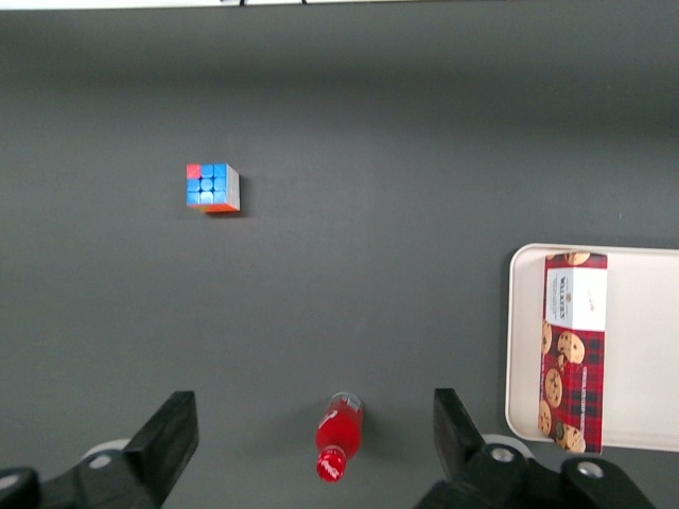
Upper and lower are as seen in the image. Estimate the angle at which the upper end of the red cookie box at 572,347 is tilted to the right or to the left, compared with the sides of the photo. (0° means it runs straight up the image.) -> 3° right.
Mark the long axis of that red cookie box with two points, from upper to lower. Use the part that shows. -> 576,251 and 567,450
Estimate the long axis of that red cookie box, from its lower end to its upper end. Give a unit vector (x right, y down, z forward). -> (0.05, -1.00, 0.03)
